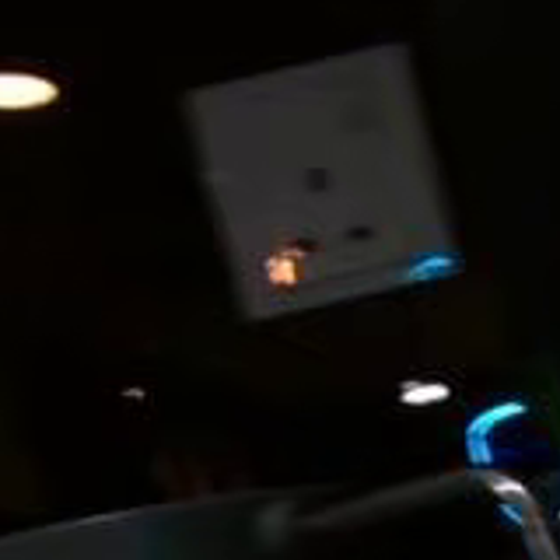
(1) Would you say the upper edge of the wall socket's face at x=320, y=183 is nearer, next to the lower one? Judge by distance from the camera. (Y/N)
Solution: N
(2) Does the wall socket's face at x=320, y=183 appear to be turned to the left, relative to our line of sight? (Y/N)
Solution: Y
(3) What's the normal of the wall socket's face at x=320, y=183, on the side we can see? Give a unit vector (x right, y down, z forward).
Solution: x=-0.33, y=-0.16, z=-0.93
